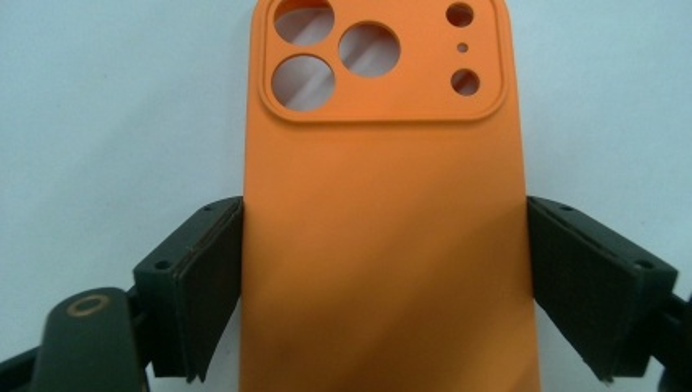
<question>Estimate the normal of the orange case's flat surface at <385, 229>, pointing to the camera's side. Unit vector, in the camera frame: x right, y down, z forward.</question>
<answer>(0.00, -0.13, -0.99)</answer>
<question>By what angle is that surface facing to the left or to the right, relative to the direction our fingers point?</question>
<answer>0°</answer>
